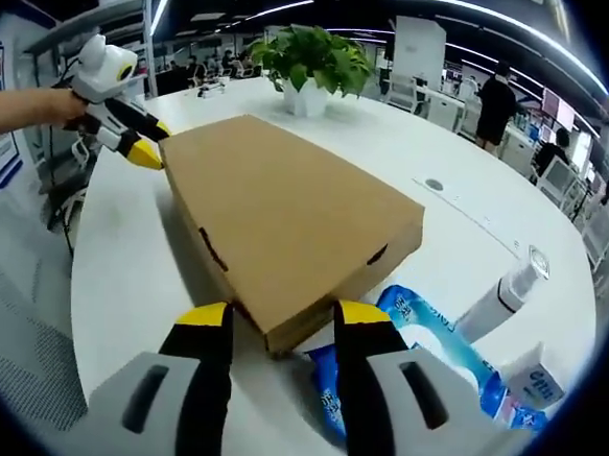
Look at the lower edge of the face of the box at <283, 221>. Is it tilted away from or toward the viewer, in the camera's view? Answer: toward the viewer
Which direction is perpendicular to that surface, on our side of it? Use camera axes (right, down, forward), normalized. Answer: [0.05, -0.71, -0.70]
